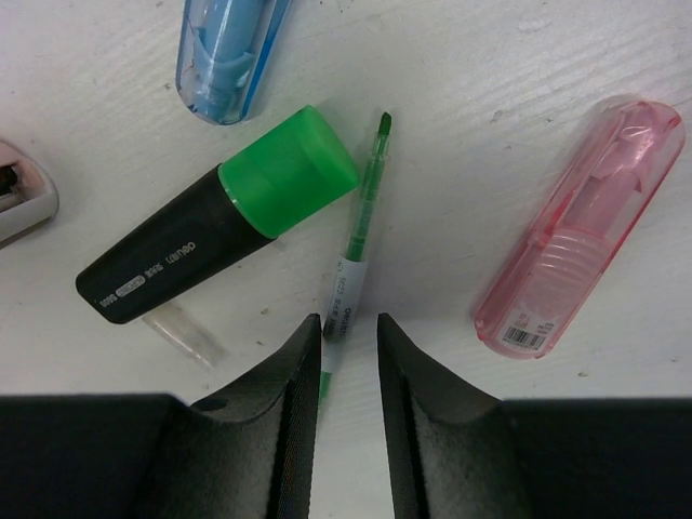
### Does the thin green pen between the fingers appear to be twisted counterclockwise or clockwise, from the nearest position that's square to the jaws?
Clockwise

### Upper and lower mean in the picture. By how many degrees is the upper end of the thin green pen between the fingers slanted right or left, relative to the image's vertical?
Right by 13°

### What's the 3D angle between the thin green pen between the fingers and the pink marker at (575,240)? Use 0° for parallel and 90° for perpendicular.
9°

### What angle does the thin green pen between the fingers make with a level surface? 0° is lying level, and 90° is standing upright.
3°

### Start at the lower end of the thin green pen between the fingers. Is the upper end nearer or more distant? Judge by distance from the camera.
Nearer

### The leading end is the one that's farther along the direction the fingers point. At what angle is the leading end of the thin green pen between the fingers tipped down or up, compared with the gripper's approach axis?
Up by 65°

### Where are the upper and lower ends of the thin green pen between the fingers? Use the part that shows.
(388,113) and (319,402)

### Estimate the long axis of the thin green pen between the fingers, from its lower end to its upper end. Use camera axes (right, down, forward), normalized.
(0.20, -0.89, -0.41)

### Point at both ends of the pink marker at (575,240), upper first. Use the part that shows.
(659,102) and (504,356)

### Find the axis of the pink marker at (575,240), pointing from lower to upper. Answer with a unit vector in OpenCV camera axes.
(0.34, -0.86, -0.37)

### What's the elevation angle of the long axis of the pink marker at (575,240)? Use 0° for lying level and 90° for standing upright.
6°

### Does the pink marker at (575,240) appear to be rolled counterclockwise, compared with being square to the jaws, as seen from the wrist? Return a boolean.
False

